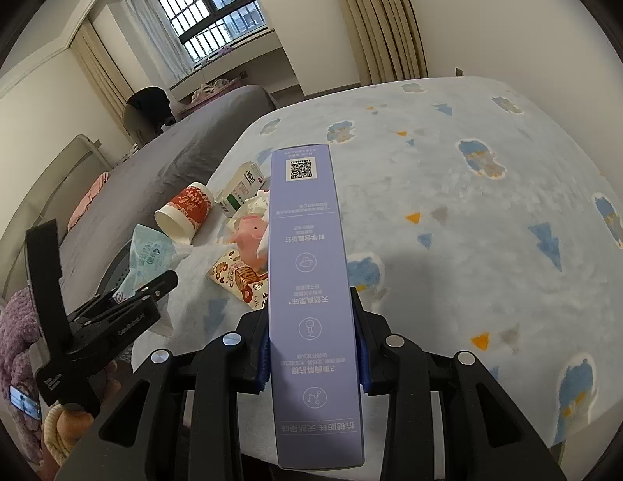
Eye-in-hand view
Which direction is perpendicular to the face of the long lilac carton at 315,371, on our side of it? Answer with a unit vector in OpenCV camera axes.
(-0.05, -0.47, -0.88)
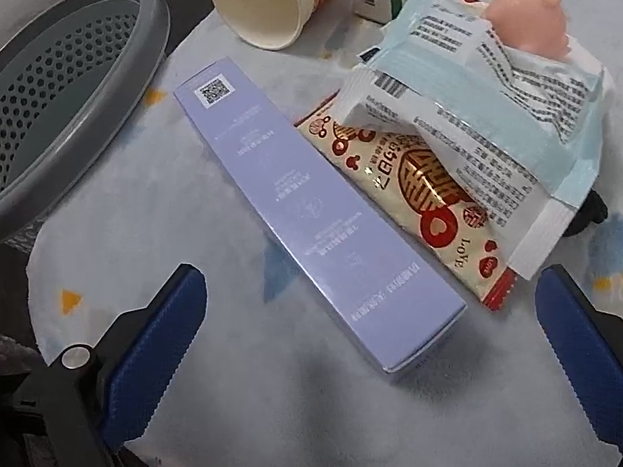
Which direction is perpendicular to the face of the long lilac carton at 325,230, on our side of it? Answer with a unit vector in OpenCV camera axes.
(-0.20, -0.40, -0.90)
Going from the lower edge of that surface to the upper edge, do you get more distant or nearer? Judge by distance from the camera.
More distant
